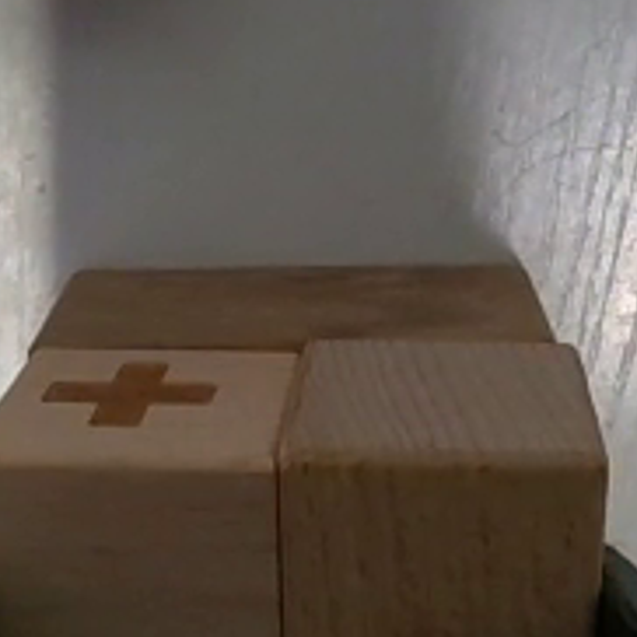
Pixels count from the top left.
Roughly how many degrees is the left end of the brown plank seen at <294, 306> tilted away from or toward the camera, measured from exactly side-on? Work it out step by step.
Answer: Ends: left <35, 313>; right <550, 301>
Axis, right to left (right, down, forward): x=-1.00, y=0.02, z=-0.03
Result: 1° toward.
